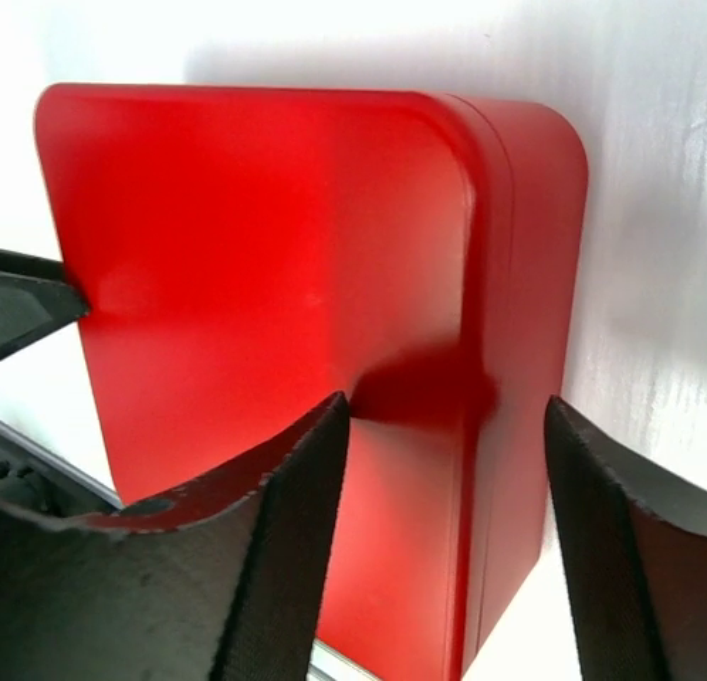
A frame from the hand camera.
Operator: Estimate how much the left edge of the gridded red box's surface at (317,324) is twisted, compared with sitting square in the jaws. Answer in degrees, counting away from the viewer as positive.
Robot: 31
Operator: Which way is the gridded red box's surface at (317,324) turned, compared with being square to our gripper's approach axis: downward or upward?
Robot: upward
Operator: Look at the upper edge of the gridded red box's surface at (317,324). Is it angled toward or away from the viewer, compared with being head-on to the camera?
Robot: toward the viewer
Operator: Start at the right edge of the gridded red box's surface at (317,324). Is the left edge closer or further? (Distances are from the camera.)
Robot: further
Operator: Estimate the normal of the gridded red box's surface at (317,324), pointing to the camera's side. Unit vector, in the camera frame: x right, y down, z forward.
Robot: (-0.66, 0.30, -0.69)
